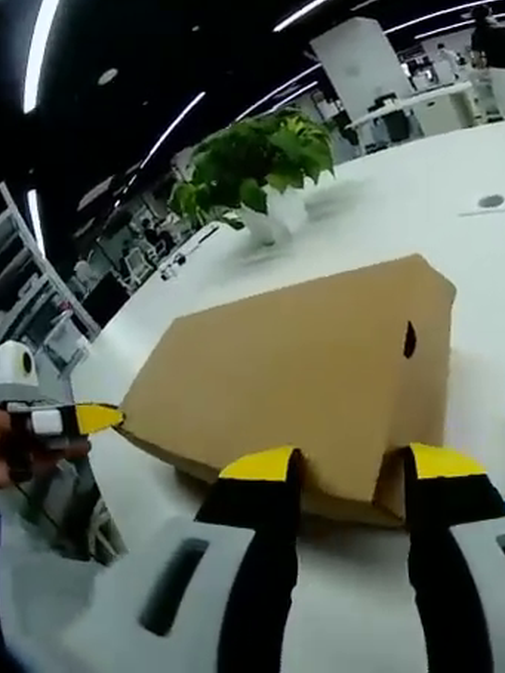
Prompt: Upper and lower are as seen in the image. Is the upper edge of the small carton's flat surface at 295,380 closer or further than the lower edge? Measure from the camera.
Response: Further

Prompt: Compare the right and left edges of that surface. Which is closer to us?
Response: The right edge

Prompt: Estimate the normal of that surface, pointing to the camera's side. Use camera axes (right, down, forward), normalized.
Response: [-0.62, -0.62, -0.47]

